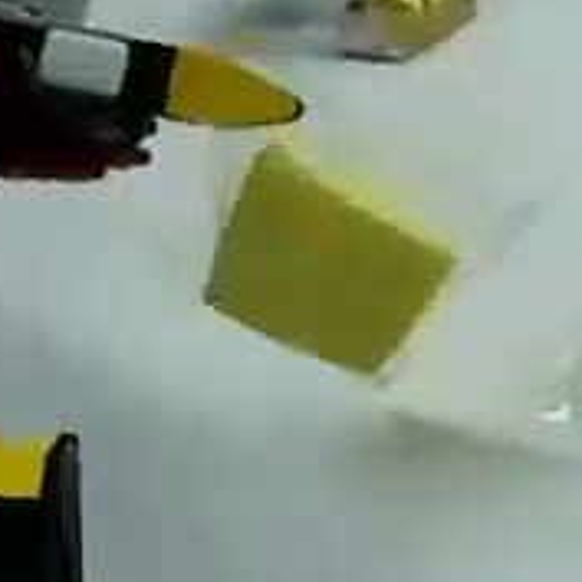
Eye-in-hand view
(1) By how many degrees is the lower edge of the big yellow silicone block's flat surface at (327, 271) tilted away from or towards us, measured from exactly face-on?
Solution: 27 deg away
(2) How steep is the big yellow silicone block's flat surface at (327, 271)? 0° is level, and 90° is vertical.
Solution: 77 deg
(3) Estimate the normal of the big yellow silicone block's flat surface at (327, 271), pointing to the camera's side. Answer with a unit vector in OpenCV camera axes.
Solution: (-0.18, 0.48, -0.86)
